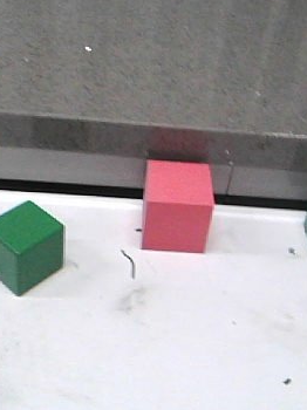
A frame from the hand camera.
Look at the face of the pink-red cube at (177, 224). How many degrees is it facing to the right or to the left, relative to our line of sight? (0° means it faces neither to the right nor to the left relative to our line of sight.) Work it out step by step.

Normal (right, down, forward): [0.00, 0.68, -0.74]
Result: Right by 2°.

